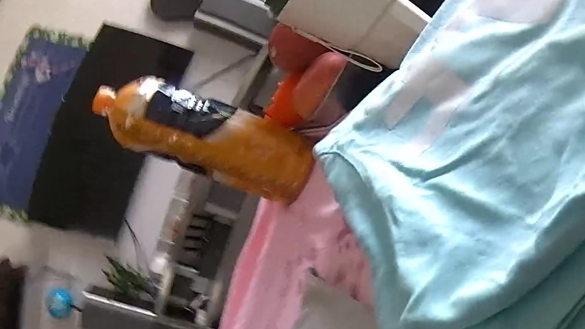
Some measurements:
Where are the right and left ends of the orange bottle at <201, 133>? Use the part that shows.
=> <306, 181> and <97, 92>
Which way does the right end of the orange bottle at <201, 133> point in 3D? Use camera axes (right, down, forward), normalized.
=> [0.88, 0.44, 0.17]
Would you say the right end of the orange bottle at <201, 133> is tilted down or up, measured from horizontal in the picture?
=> Down
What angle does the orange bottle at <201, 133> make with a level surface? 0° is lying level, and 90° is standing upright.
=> 85 deg
